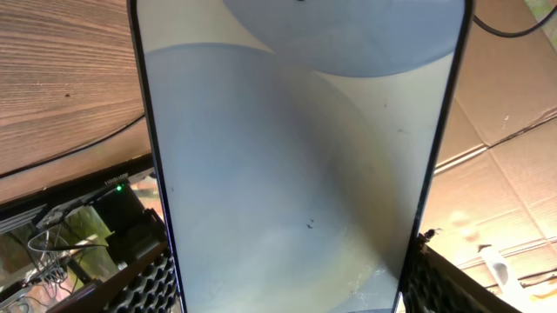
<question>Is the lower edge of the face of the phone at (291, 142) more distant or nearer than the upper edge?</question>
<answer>More distant.</answer>
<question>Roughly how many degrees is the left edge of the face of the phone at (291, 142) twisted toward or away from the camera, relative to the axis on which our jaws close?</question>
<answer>0 degrees.</answer>
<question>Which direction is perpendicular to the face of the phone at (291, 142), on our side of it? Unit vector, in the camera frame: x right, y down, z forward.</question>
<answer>(-0.01, 0.38, -0.93)</answer>
